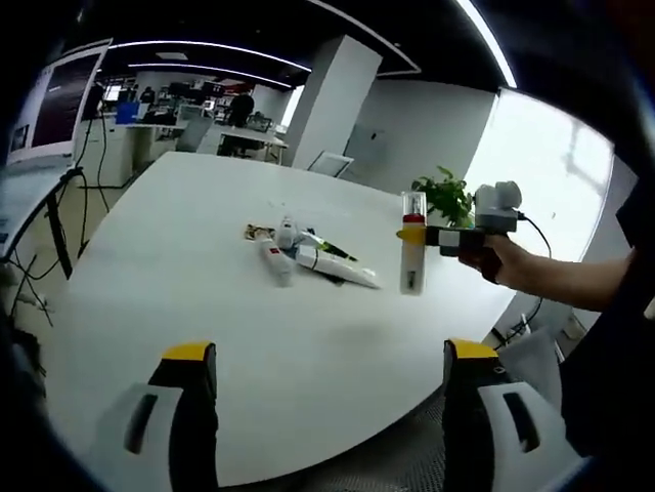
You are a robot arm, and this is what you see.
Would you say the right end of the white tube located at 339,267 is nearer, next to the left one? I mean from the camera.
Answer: no
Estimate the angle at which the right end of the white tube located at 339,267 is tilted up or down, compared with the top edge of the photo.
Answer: down by 19°
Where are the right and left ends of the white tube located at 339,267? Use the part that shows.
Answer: 382,282 and 297,252
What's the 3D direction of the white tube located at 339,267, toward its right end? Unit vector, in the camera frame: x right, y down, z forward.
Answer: x=0.89, y=0.34, z=0.29
